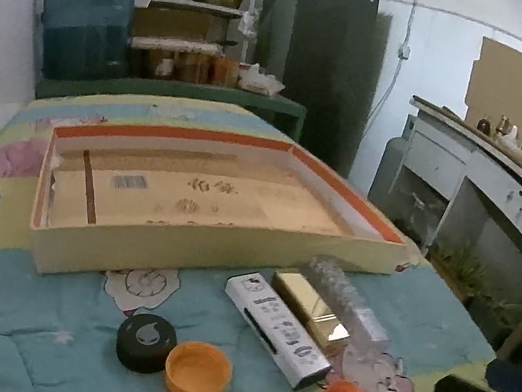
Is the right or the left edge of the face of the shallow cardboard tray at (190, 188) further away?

right

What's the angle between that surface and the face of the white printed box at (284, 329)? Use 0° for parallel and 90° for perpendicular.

1 degree

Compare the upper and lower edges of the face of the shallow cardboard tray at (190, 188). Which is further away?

upper

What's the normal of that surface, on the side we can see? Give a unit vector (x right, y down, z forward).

(0.29, -0.88, -0.38)

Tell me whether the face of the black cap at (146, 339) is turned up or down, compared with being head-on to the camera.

up

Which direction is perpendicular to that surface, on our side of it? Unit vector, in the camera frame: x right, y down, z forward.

(0.27, -0.89, -0.38)

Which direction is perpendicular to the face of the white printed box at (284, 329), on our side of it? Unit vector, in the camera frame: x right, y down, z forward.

(0.27, -0.88, -0.38)

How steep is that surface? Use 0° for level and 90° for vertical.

0 degrees

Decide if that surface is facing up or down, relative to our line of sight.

up

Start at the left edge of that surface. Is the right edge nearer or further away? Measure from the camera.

further away

